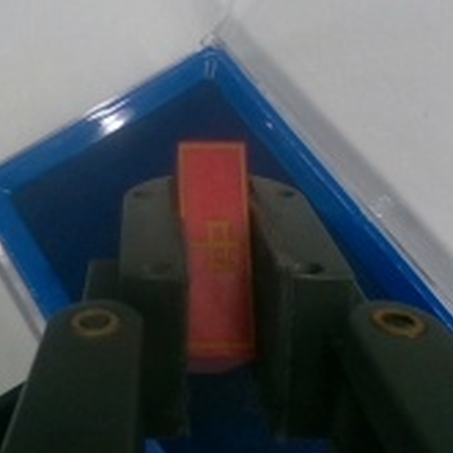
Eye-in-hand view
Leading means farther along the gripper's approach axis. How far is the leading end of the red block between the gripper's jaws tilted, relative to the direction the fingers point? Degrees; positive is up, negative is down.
47
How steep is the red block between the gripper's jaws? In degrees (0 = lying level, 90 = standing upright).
1°.
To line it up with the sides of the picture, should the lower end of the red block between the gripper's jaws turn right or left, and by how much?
Turn it left by 2°.
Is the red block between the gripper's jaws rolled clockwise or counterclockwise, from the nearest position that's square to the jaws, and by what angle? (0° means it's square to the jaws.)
0°.
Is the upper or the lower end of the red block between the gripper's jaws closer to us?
Lower.
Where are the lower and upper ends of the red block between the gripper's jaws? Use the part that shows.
x=222, y=371 and x=213, y=142
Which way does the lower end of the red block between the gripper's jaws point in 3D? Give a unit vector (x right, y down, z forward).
(0.04, 0.93, -0.37)
